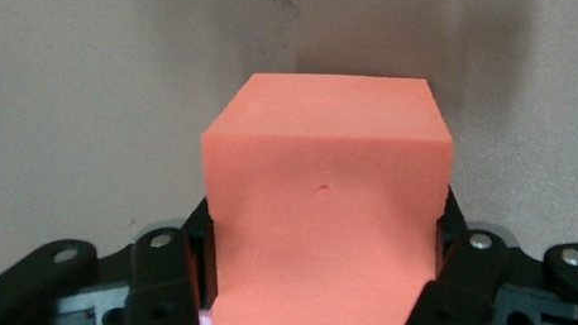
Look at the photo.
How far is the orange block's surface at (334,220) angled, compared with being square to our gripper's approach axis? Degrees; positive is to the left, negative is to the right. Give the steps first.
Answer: Normal (right, down, forward): x=-0.15, y=0.42, z=-0.89
Fingers: x=0.15, y=-0.35, z=0.93
Result: 0
